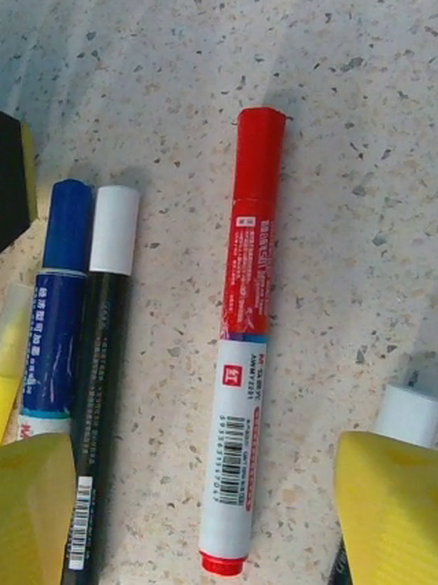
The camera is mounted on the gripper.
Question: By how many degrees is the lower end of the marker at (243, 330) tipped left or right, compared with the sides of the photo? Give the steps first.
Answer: Ends: lower (221, 575); upper (263, 107)
Result: left by 5°

